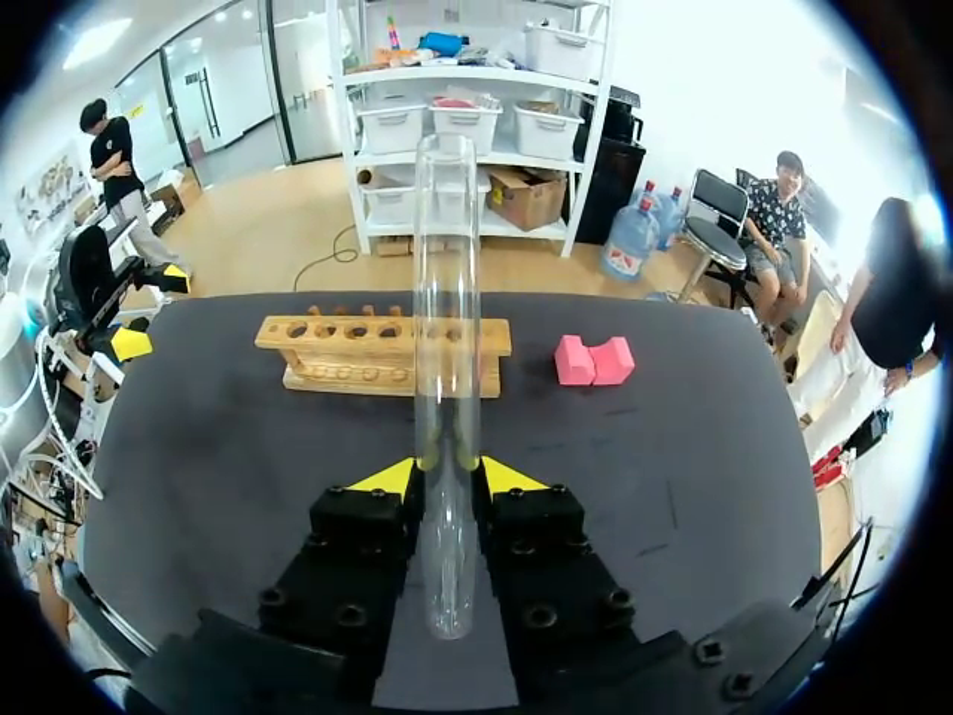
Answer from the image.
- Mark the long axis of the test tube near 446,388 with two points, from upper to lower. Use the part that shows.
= 449,134 and 449,638
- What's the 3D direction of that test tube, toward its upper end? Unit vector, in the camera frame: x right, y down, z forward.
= x=0.00, y=-1.00, z=0.02
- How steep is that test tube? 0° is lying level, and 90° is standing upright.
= 33°.
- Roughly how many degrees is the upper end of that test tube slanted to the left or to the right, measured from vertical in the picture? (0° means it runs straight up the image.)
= 0°.
